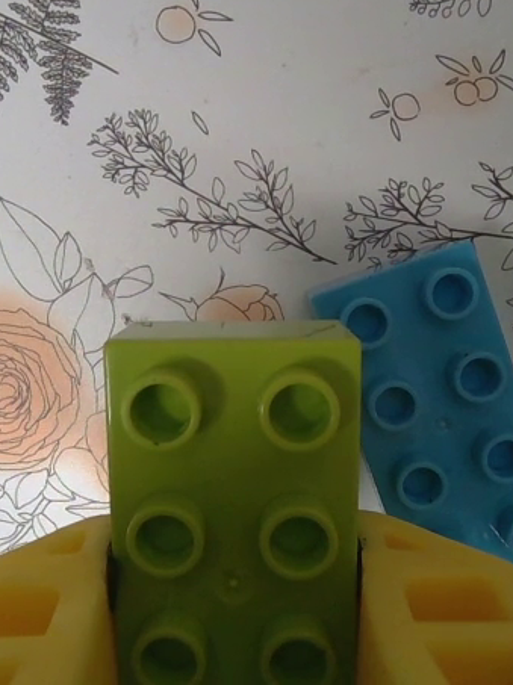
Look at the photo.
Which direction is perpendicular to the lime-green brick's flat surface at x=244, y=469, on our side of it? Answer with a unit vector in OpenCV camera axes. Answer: x=0.01, y=0.15, z=-0.99
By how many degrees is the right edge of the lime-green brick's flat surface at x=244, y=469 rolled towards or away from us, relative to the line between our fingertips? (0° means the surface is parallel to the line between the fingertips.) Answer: 2° towards us
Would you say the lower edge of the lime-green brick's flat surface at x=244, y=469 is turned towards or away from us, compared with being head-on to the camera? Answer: away from us
